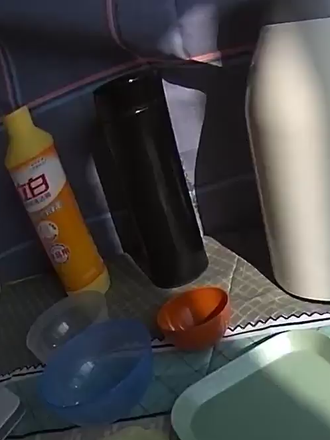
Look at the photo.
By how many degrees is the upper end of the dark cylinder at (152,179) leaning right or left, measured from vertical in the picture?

17 degrees left

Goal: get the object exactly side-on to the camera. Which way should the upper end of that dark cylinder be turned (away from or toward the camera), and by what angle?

turn it 19 degrees away from the camera

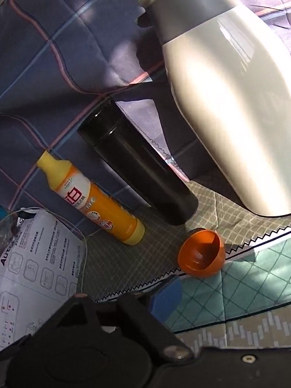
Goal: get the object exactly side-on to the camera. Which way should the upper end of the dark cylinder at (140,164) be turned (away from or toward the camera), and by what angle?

turn it 24 degrees away from the camera

